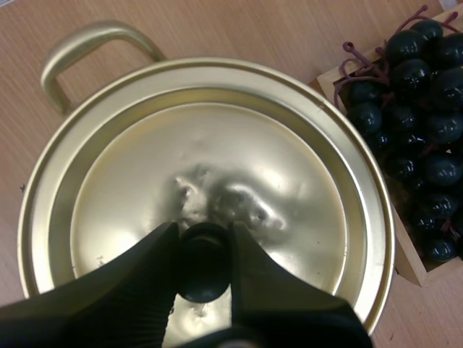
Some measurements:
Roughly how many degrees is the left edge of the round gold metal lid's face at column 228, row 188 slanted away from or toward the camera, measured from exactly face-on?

0 degrees

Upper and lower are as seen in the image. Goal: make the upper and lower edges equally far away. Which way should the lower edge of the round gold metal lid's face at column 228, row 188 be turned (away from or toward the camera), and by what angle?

turn it toward the camera by 5 degrees

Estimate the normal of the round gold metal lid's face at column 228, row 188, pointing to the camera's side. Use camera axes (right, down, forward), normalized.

(0.02, 0.03, -1.00)

